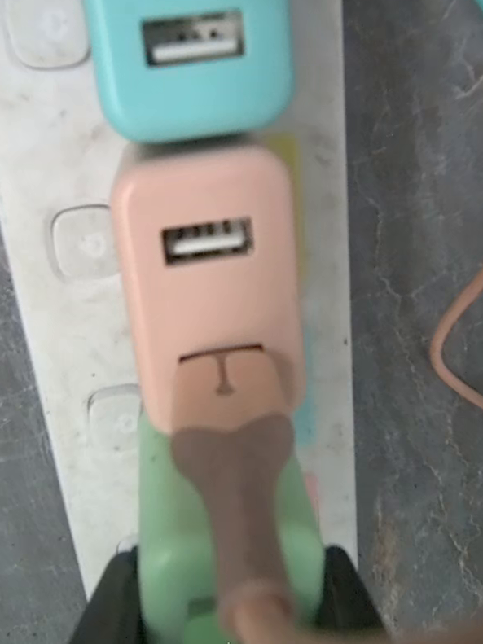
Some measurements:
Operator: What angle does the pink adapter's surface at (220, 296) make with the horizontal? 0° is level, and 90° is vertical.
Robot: 4°
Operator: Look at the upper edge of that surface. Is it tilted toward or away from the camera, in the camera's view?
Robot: toward
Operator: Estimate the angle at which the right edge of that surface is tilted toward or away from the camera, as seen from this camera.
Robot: away by 6°
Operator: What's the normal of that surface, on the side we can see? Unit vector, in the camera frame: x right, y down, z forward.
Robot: x=0.13, y=0.36, z=-0.93
